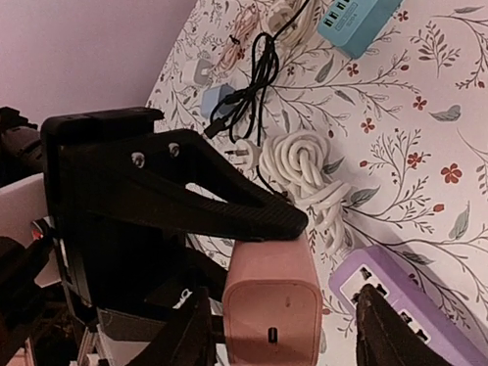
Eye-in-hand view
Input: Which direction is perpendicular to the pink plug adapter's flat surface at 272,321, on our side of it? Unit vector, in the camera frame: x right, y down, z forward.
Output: (-0.10, 0.31, -0.95)
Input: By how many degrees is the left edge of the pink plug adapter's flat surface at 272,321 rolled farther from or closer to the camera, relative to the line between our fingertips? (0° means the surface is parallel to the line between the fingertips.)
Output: 0°
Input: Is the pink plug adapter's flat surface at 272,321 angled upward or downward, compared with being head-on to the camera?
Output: down
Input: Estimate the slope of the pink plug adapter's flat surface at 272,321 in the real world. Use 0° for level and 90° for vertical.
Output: 49°
